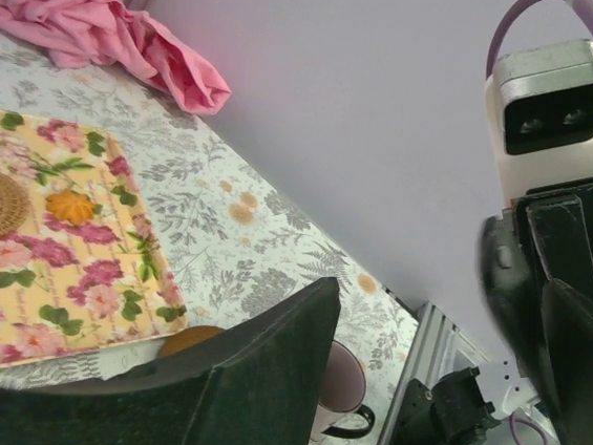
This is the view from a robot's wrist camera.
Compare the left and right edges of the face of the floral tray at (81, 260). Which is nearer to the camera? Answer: Left.
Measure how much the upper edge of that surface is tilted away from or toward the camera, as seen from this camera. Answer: Away by 36 degrees.
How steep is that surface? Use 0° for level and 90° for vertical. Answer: 1 degree.
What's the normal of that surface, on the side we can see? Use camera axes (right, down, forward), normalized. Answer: (0.56, -0.61, -0.56)
